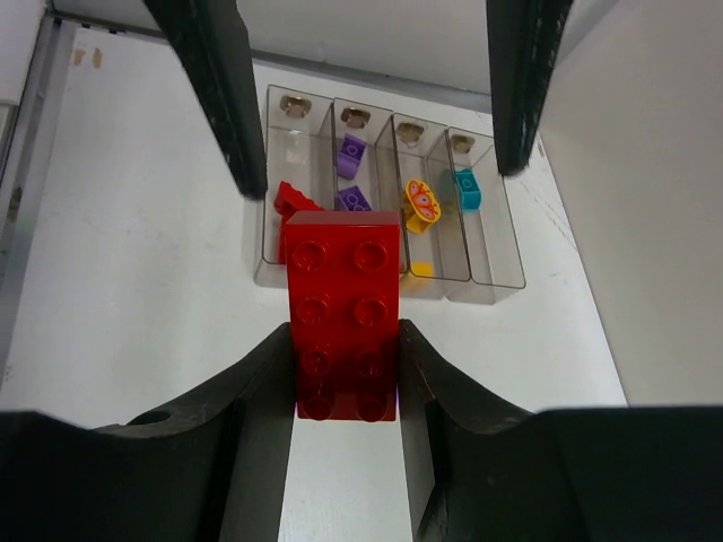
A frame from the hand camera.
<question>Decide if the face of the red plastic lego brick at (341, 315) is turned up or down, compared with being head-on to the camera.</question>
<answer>Down.</answer>
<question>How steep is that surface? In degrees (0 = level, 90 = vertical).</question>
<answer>48°.</answer>
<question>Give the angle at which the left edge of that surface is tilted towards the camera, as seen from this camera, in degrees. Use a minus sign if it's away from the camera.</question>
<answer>-6</answer>
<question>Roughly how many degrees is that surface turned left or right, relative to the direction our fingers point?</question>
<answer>Left by 4°.</answer>
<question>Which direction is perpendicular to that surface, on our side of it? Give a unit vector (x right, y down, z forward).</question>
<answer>x=-0.06, y=0.28, z=-0.96</answer>
